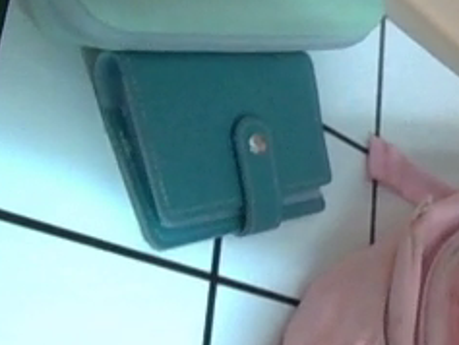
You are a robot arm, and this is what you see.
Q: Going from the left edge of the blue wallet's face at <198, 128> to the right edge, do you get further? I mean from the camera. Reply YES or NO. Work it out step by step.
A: Normal (right, down, forward): (0.63, -0.17, -0.75)
Result: YES
